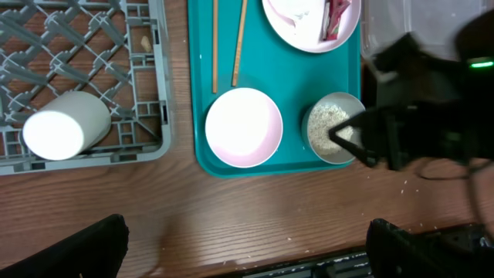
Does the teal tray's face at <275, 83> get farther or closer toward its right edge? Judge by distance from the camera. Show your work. Normal (right, down, forward): (0.25, 0.06, -0.97)
Result: Farther
